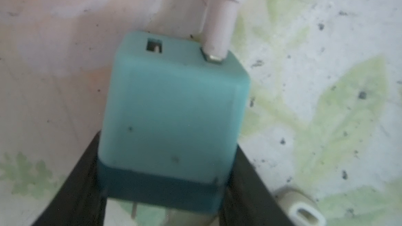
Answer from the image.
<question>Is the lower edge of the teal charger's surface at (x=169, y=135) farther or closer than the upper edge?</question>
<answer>farther</answer>
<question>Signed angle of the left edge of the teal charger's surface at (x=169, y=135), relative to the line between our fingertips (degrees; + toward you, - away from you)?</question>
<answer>-1</answer>
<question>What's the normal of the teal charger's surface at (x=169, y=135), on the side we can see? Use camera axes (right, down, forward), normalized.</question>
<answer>[0.15, 0.50, -0.86]</answer>
